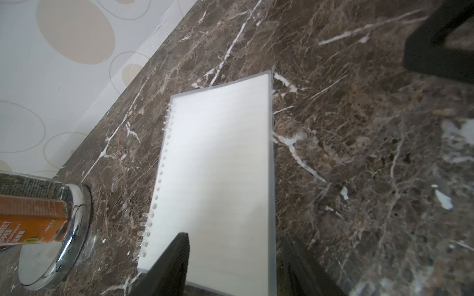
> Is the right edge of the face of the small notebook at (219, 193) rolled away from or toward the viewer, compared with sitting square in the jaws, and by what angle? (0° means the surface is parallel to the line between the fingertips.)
toward the viewer by 24 deg
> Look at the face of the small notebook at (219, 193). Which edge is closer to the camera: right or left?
the right edge
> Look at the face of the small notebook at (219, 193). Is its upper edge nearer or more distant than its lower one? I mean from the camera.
more distant
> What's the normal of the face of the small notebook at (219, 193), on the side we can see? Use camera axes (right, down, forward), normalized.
[-0.41, -0.35, -0.84]
